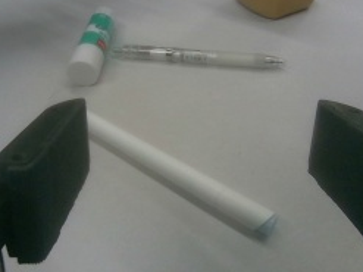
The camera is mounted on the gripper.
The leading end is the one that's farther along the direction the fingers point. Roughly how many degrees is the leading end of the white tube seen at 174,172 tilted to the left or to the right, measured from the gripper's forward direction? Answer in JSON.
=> {"direction": "left", "degrees": 51}
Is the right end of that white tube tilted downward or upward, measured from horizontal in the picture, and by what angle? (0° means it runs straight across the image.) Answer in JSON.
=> {"direction": "down", "degrees": 31}
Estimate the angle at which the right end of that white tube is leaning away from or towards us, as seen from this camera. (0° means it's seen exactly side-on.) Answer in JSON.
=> {"direction": "towards", "degrees": 29}
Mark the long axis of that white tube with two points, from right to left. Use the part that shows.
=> 272,229 and 84,118
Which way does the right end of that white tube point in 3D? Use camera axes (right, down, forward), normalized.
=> x=0.79, y=0.40, z=-0.47
